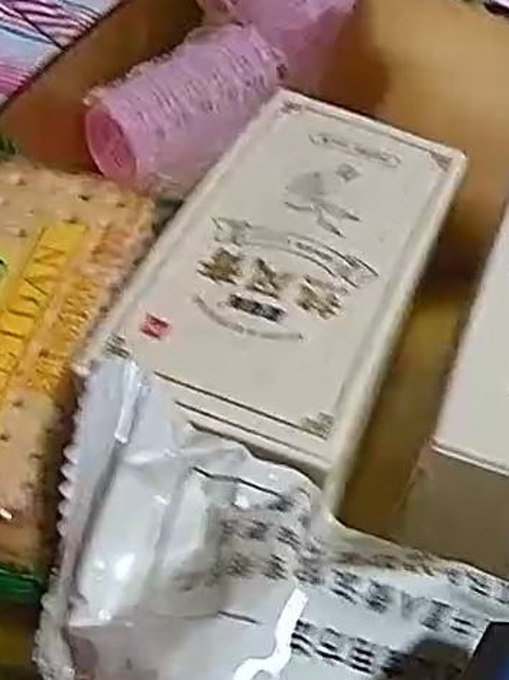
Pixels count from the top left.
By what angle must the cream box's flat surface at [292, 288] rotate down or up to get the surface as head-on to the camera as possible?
Turn it down by 44 deg

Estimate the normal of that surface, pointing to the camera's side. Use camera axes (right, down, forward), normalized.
x=0.05, y=-0.65, z=-0.76

